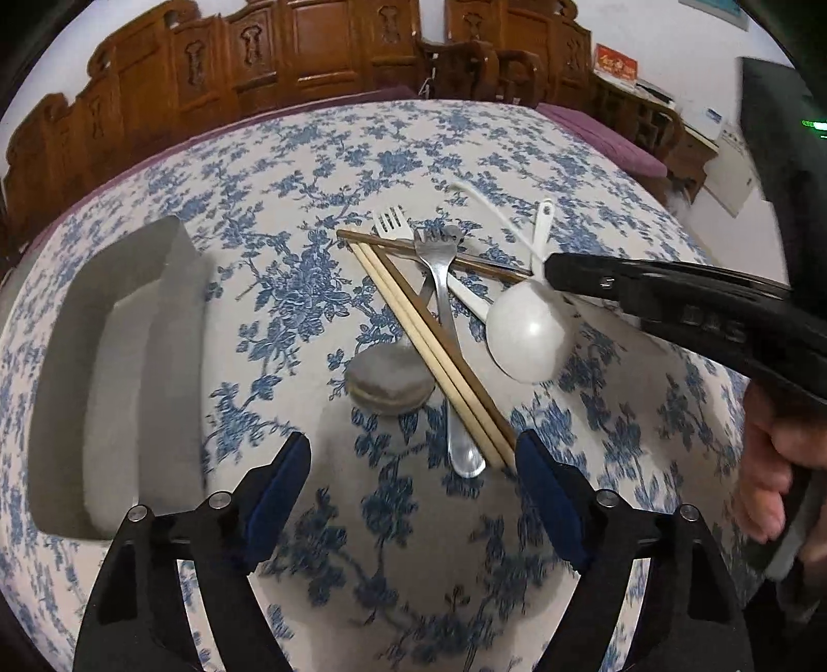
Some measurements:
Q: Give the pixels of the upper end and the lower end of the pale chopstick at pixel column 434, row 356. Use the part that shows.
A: column 356, row 241 and column 511, row 473
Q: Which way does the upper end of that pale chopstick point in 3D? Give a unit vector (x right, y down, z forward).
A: (-0.48, -0.73, 0.49)
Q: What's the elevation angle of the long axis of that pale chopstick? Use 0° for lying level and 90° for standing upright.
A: 1°
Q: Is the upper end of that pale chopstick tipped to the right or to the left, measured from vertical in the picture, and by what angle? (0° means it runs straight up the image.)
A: 34° to the left
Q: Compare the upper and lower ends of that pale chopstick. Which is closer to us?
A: the lower end
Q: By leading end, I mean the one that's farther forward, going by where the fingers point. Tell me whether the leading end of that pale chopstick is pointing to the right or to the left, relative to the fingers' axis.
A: to the left
